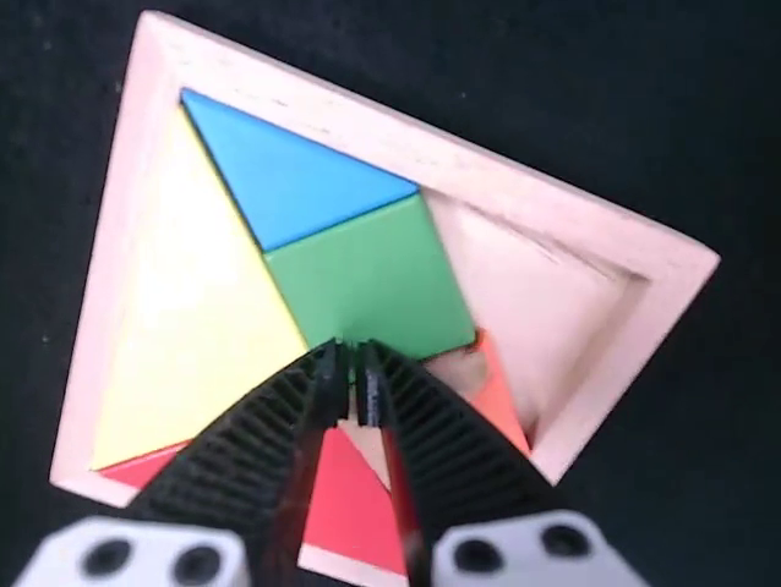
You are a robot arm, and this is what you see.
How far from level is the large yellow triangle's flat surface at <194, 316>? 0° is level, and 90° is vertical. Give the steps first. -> Normal (right, down, forward): [-0.02, 0.37, -0.93]
Up: [-0.02, 0.40, -0.92]
Result: 2°
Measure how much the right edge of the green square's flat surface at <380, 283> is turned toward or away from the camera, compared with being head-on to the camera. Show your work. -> Normal (right, down, forward): [-0.01, 0.41, -0.91]
Result: Toward by 2°
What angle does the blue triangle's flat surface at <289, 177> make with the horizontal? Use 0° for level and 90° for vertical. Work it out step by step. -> Normal (right, down, forward): [-0.03, 0.38, -0.93]
Up: [-0.02, 0.40, -0.92]
Result: 1°
